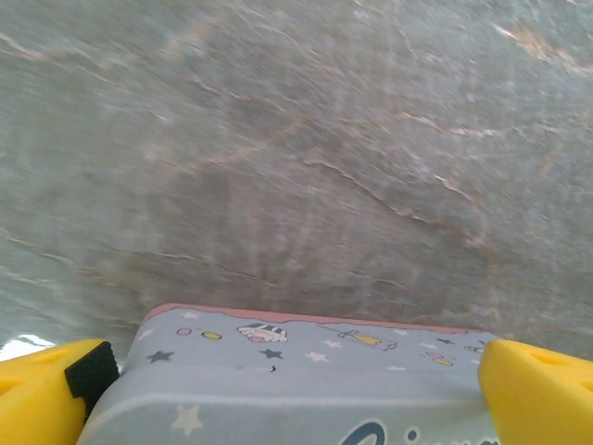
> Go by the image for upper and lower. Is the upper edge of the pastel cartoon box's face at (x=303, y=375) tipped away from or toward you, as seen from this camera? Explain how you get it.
Normal (right, down, forward): [0.16, -0.99, 0.02]
Result: Away from me
